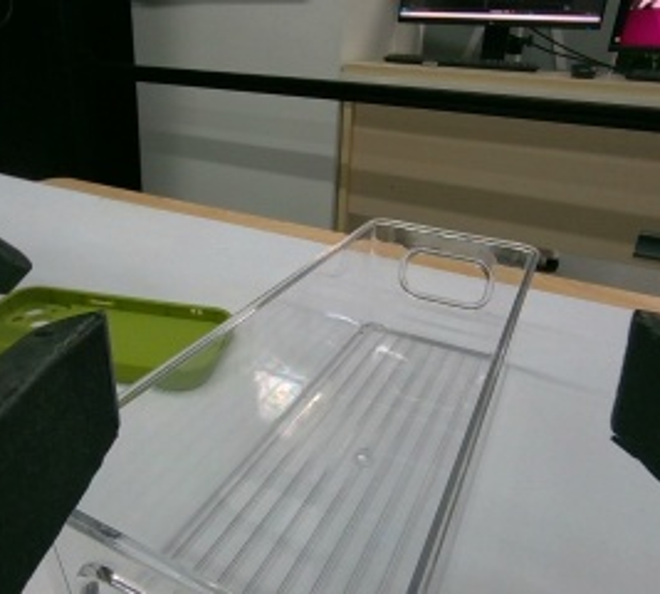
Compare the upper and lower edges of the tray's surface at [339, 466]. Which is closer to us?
Lower.
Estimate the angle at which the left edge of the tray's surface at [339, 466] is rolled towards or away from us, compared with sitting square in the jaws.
Towards by 2 degrees.
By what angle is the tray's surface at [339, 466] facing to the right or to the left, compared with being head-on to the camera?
Right by 6 degrees.
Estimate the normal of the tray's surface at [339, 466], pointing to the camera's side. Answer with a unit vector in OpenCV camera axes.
[0.05, -0.90, -0.42]
